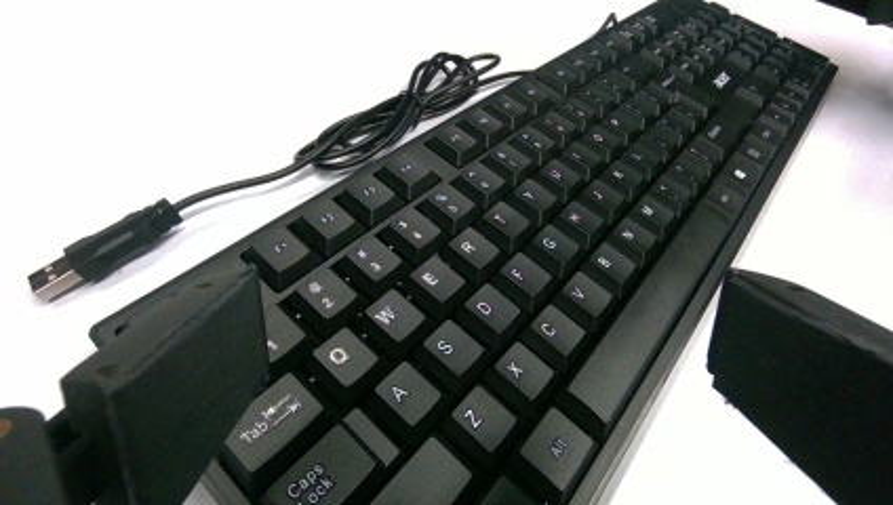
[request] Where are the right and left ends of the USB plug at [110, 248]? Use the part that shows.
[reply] [175, 208] and [34, 293]
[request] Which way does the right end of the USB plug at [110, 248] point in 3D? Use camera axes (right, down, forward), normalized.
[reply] (0.65, -0.60, 0.47)
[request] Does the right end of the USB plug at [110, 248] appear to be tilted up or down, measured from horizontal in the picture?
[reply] up
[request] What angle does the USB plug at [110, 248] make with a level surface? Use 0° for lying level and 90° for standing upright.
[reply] 6 degrees
